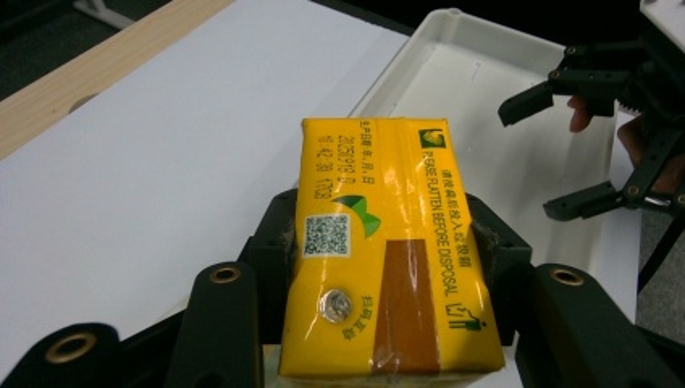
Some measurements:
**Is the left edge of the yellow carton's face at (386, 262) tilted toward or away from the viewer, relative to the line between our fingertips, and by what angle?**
3 degrees toward.

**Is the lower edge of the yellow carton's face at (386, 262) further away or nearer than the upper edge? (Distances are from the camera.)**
Nearer.

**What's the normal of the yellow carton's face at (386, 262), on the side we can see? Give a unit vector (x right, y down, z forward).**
(0.06, -0.55, -0.84)

